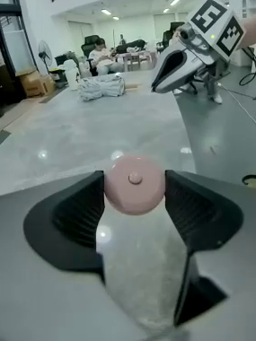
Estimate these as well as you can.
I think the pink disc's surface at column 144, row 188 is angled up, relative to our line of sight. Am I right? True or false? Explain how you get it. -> Normal (right, down, forward): [0.01, -0.54, -0.84]
Result: True.
